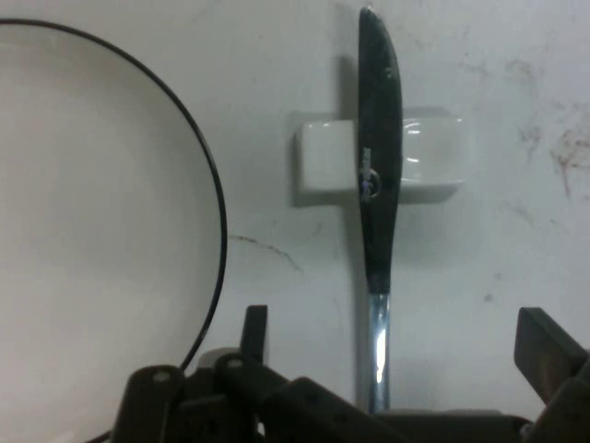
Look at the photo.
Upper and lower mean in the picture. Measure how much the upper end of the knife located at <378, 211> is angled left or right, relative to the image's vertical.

0°.

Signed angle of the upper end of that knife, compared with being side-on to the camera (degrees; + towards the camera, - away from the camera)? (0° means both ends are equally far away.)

8

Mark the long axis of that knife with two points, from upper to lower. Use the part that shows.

<378, 6> and <380, 413>

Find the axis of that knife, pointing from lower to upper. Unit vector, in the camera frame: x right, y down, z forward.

(-0.03, -0.99, -0.14)

